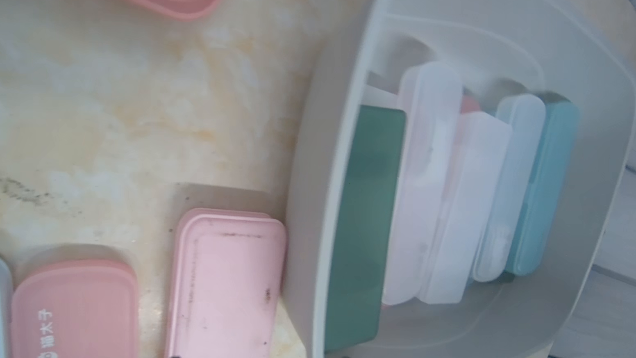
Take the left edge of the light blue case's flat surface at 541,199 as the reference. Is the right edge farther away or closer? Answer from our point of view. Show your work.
Normal (right, down, forward): [0.59, 0.10, -0.80]
Result: Farther away
